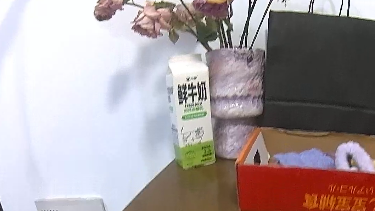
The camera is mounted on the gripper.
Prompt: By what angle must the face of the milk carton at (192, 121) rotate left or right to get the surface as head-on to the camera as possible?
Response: turn it left by 16 deg

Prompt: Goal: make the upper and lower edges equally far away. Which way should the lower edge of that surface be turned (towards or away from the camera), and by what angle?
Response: turn it towards the camera by 7 deg

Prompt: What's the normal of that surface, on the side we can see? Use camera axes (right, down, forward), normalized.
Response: (0.25, 0.06, -0.97)

